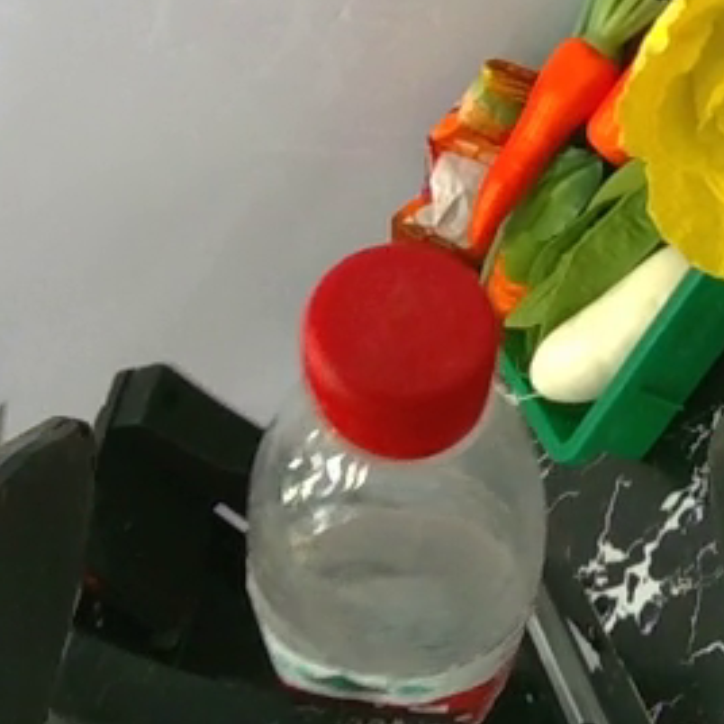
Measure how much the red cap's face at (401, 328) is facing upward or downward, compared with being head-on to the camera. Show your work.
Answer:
Normal (right, down, forward): (-0.02, -0.44, -0.90)
Result: 28 deg up
